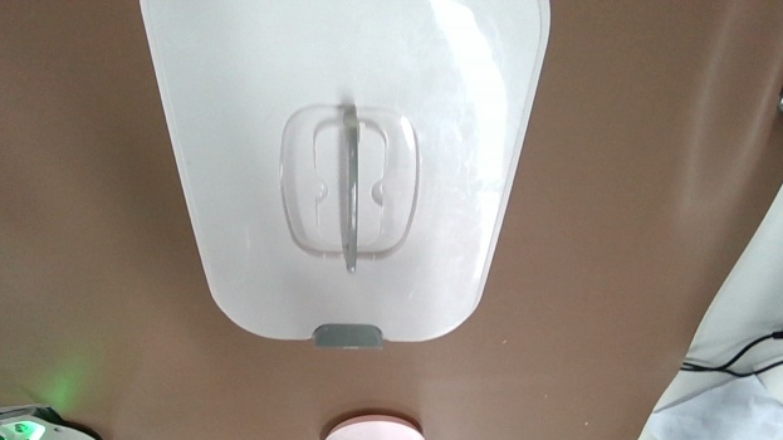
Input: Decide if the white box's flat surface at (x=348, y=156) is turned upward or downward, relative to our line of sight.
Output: Down
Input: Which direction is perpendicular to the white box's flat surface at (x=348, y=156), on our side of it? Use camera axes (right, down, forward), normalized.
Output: (0.04, 0.56, -0.83)
